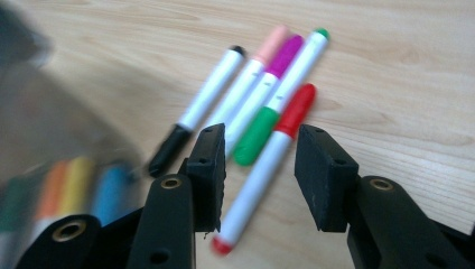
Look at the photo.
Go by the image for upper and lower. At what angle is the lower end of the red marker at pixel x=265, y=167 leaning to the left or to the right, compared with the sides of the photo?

28 degrees left

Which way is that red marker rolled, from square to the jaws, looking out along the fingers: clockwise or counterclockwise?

CW

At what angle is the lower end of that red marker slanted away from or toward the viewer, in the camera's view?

11 degrees toward

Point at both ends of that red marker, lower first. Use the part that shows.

x=218, y=253 and x=310, y=84

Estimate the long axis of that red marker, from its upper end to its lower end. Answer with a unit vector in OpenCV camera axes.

[-0.49, 0.84, -0.23]

